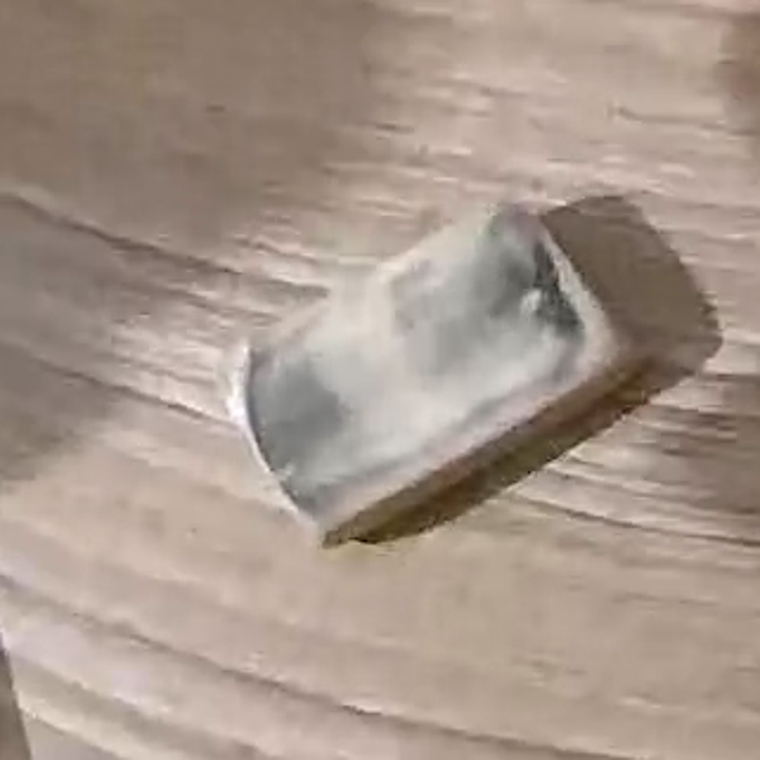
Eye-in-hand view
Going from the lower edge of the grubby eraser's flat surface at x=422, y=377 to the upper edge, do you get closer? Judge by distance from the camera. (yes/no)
no

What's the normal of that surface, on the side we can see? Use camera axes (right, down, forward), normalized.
(-0.20, -0.22, -0.95)

